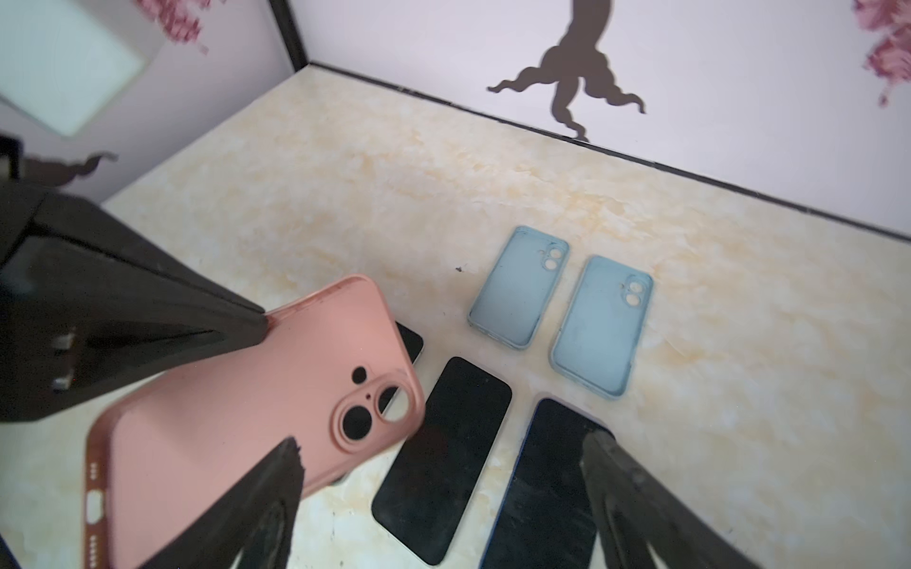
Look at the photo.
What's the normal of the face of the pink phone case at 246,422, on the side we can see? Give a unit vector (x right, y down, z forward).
x=-0.07, y=-0.30, z=-0.95
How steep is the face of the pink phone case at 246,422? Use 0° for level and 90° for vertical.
15 deg.
